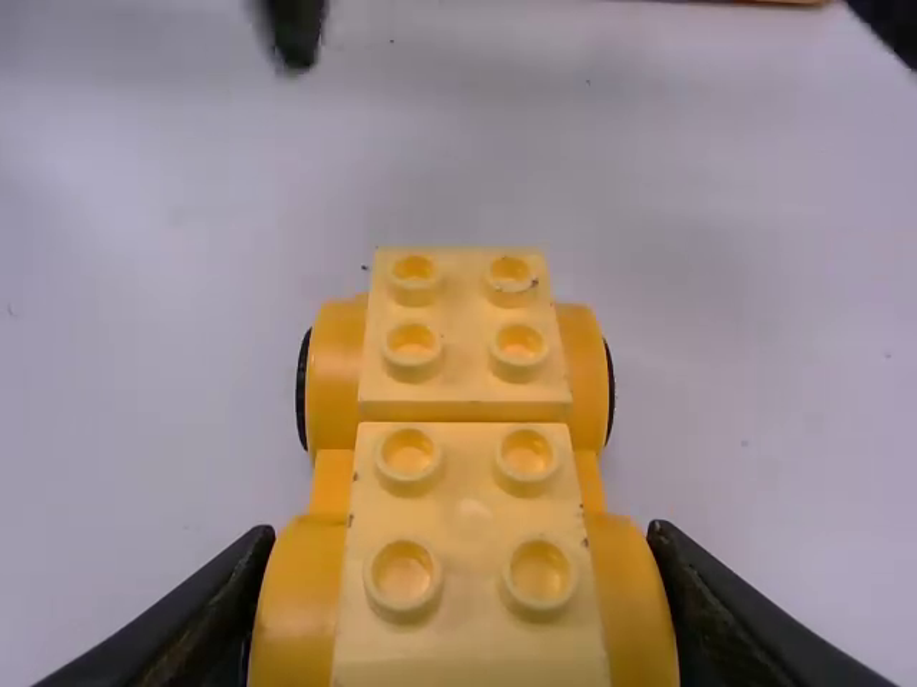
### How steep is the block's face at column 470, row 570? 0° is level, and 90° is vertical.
3°

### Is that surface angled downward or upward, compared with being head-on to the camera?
up

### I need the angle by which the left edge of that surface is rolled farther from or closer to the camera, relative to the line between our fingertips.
closer by 1°

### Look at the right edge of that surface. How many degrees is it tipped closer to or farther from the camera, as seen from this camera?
farther by 1°

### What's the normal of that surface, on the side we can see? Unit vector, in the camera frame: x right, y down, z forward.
x=0.00, y=-0.64, z=-0.77

